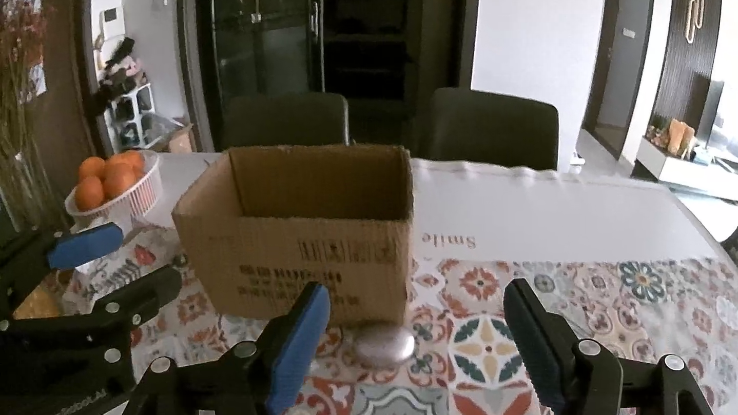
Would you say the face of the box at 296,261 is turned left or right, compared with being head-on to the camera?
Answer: left
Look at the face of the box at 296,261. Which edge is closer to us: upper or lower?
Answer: the upper edge
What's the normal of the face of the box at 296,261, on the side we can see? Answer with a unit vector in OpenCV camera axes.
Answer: (-0.09, 0.57, -0.81)
